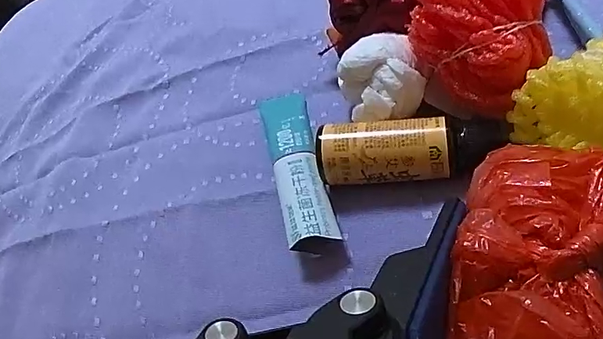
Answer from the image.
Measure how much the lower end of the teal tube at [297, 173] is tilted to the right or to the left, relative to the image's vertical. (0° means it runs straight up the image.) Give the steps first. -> Ends: lower [317, 251]; upper [282, 95]
Result: Right by 13 deg
